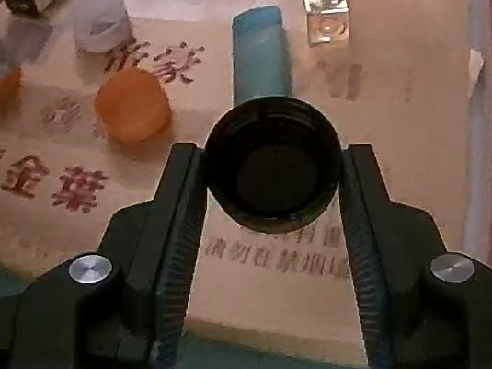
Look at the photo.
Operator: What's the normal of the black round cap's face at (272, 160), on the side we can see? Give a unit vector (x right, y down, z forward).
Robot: x=-0.20, y=-0.05, z=-0.98
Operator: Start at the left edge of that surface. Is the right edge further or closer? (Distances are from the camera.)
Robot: Closer.
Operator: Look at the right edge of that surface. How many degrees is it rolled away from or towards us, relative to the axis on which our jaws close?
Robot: 9 degrees towards us.
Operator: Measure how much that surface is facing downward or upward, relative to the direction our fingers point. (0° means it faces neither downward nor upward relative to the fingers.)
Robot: 35 degrees upward.
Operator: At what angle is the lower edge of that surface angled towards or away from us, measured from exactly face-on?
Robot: 5 degrees towards us.
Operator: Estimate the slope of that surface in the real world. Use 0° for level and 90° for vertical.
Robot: 26 degrees.
